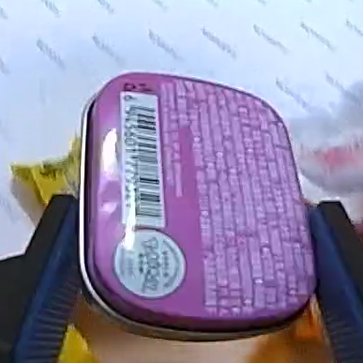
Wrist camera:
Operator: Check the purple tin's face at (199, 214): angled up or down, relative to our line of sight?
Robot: up
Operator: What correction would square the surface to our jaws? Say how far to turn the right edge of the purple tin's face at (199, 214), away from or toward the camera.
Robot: turn it 16 degrees toward the camera
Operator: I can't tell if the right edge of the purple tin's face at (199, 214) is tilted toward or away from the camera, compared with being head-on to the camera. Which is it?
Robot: away
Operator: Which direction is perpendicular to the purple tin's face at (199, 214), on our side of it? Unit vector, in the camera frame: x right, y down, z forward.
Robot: (0.27, -0.48, -0.83)
